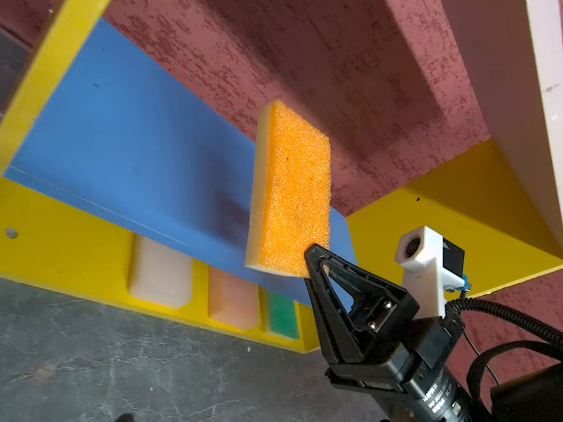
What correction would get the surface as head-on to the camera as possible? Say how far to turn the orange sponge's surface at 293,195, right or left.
turn it left by 48 deg
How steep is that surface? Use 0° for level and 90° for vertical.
22 deg
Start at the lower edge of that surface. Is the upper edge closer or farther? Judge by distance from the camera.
farther
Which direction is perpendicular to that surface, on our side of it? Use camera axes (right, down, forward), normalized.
x=0.70, y=-0.17, z=-0.69
